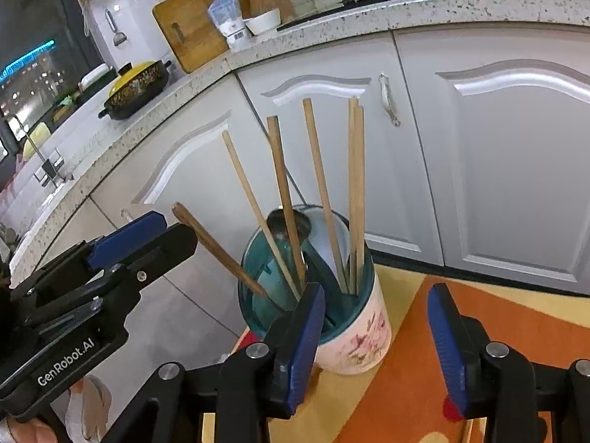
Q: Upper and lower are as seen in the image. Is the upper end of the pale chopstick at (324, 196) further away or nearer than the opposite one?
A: Nearer.
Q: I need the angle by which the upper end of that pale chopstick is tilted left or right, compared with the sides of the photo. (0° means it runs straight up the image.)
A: 11 degrees left.
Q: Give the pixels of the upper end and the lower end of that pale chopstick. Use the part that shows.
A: (306, 98) and (345, 293)
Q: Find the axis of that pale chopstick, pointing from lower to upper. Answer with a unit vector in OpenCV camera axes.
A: x=-0.23, y=-0.85, z=-0.47
